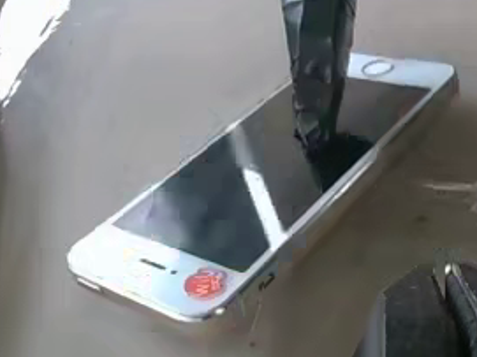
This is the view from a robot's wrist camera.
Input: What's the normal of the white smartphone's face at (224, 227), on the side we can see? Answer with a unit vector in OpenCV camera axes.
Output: x=-0.22, y=-0.78, z=-0.58
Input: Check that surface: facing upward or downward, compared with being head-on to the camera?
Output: Up.
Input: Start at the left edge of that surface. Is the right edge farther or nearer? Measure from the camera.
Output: Nearer.
